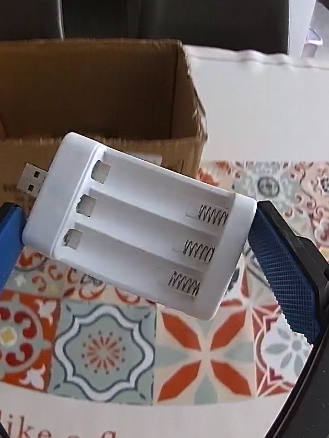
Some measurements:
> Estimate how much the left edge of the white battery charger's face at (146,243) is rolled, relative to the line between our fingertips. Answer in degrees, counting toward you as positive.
-5
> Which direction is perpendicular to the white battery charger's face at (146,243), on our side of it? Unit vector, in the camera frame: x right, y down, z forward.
x=0.00, y=-0.02, z=-1.00
